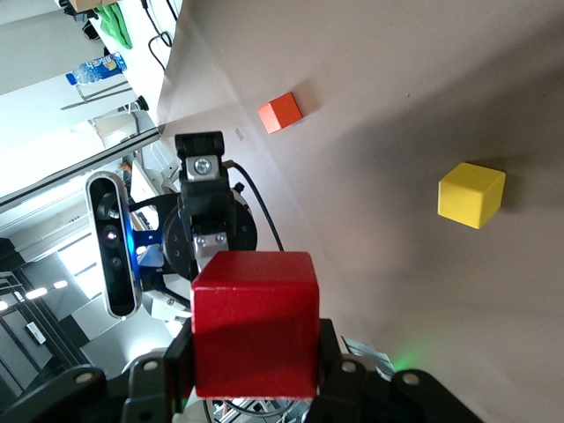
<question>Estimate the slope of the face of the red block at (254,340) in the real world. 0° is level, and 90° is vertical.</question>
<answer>62°</answer>
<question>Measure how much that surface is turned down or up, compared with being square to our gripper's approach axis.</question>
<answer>0°</answer>
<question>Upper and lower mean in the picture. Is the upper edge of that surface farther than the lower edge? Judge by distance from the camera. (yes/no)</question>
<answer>no</answer>
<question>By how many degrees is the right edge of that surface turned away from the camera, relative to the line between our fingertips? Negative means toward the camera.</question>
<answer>-1</answer>
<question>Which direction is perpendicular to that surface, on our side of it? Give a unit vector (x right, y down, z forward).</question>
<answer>[-0.01, 0.12, -0.99]</answer>
